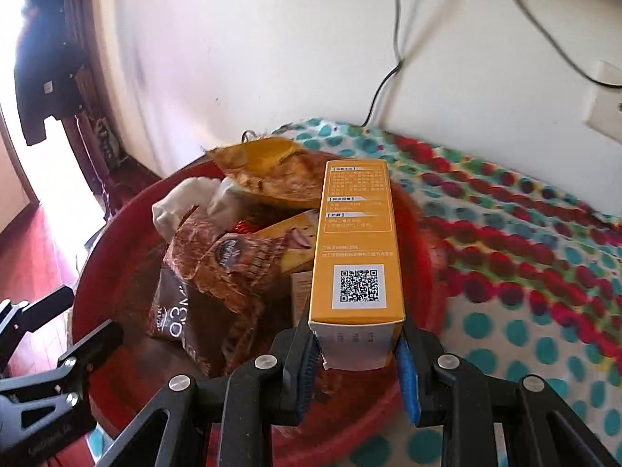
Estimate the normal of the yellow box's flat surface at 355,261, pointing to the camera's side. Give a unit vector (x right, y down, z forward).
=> [-0.14, -0.64, -0.75]
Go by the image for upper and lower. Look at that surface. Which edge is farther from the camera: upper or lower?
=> upper
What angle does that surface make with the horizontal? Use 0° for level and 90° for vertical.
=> 7°
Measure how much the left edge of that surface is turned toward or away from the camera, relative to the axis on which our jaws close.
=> 2° away
